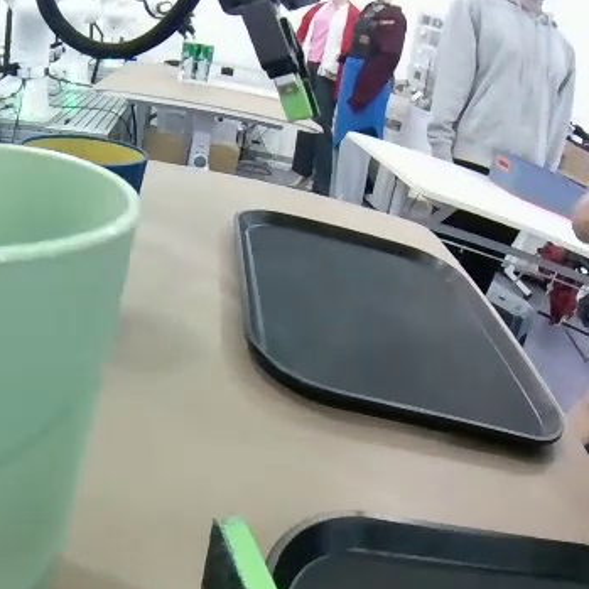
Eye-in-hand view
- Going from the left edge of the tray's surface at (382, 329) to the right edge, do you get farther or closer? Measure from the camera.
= Farther
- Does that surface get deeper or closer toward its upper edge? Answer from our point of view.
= Deeper
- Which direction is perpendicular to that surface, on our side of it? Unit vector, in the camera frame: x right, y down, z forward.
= (0.27, -0.88, -0.39)
